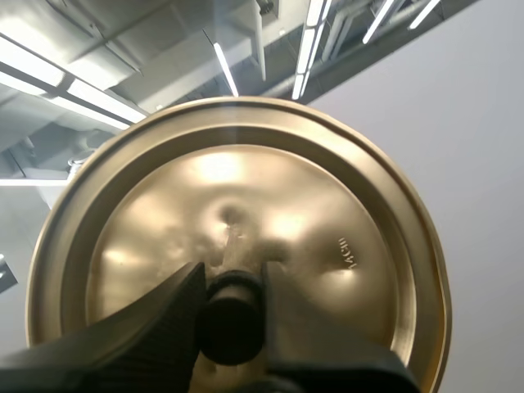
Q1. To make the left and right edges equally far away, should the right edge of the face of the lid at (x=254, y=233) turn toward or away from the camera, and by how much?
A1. turn it 5 deg away from the camera

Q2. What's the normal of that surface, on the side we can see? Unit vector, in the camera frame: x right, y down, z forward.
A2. [-0.06, -0.07, -1.00]

